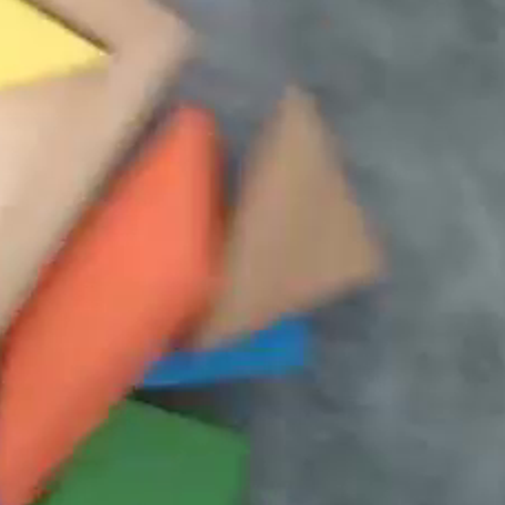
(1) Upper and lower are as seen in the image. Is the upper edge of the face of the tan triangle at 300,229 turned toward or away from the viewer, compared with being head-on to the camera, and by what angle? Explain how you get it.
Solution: Normal (right, down, forward): x=0.58, y=0.09, z=-0.81
Result: toward the viewer by 5°
